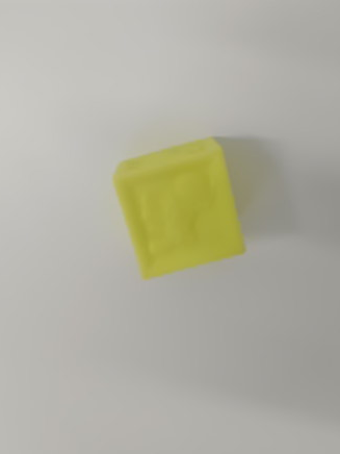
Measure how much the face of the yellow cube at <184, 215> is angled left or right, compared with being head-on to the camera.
2° left
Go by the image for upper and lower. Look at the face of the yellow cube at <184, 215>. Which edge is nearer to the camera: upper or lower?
Upper
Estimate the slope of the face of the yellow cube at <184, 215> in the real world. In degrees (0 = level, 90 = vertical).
4°
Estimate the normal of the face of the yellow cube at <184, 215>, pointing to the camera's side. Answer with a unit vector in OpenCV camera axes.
(-0.06, 0.17, -0.98)
